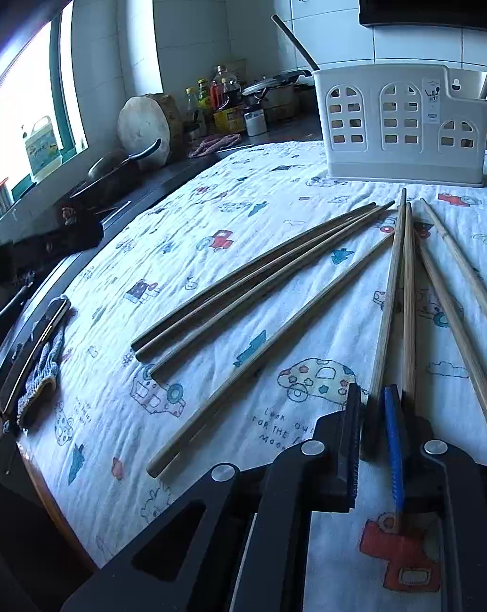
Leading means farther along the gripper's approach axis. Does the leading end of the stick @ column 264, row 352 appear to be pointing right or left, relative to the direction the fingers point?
Right
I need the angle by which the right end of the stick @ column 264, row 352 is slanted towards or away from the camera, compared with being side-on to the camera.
19 deg away
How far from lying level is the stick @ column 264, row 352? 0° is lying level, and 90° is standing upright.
0 deg
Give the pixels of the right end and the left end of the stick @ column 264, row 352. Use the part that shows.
column 392, row 237 and column 148, row 474
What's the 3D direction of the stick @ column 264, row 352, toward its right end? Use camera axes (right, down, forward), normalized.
x=0.75, y=-0.61, z=0.28
